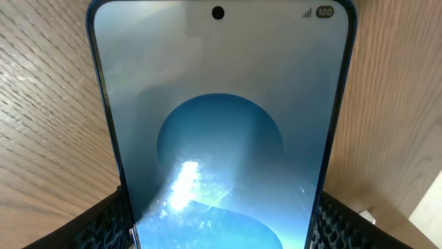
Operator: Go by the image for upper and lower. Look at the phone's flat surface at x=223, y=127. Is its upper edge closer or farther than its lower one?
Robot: Closer.
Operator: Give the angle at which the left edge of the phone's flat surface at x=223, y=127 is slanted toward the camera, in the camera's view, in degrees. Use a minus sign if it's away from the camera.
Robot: -2
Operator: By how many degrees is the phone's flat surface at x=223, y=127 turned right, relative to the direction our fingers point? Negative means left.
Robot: -2
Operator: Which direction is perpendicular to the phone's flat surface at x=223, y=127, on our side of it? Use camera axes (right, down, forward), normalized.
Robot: [-0.04, 0.38, -0.92]
